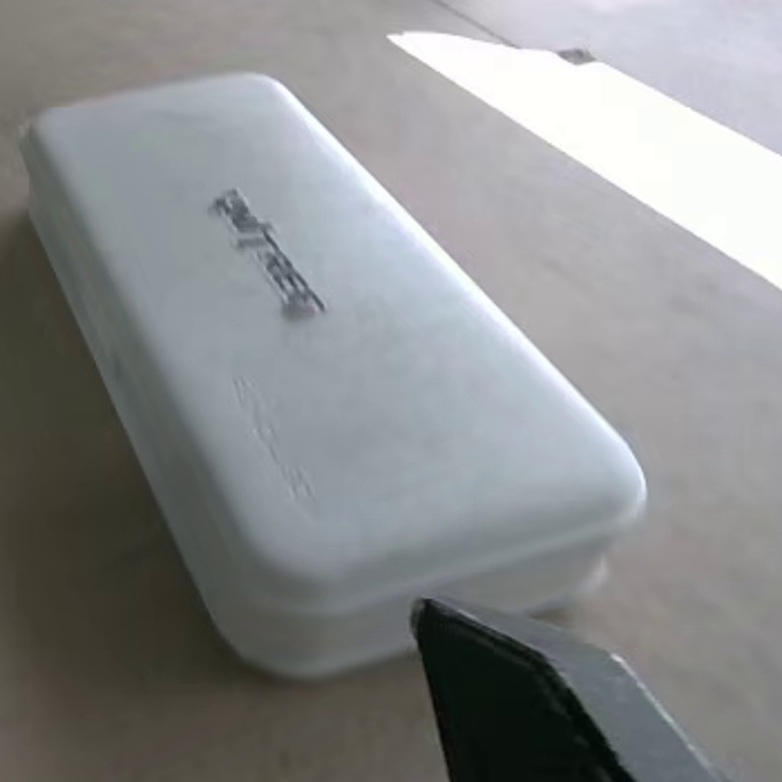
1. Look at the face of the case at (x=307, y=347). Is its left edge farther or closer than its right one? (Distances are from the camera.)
Closer.
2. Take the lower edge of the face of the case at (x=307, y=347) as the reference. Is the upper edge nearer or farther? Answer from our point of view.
Farther.
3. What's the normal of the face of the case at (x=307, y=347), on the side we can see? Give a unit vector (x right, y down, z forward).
x=0.16, y=-0.73, z=-0.67
